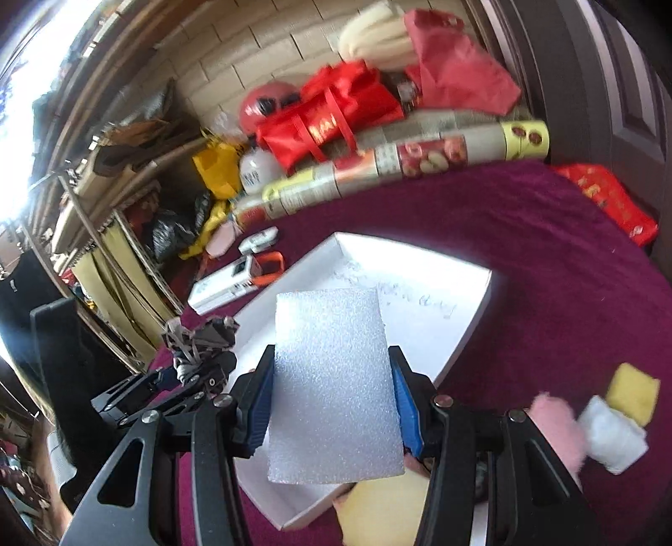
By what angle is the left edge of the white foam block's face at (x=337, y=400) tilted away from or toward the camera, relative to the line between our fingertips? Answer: Away by 1°.
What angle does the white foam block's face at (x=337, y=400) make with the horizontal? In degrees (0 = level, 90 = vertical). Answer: 23°.
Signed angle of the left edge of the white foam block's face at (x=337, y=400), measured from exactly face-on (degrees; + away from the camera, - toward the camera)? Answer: 0
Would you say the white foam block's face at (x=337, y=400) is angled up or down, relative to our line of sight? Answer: Up.
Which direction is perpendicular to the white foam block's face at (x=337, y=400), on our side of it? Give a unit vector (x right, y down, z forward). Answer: (-0.01, -0.64, -0.77)
